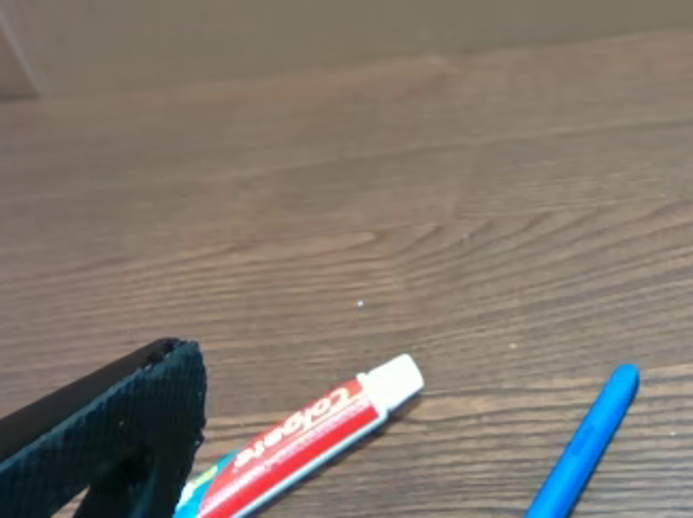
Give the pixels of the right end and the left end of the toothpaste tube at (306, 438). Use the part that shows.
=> (419, 372) and (175, 514)
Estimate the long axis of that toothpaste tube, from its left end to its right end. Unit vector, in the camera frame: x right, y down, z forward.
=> x=0.89, y=-0.43, z=0.12
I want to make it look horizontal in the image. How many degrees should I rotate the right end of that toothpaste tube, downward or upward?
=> turn it 30 deg down
